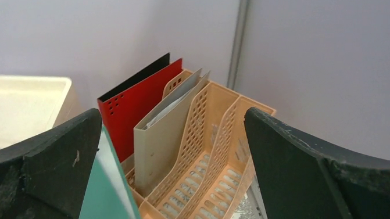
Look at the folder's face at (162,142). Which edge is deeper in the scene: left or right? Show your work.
Normal (right, down, forward): x=0.79, y=0.50, z=-0.37
Result: Right.
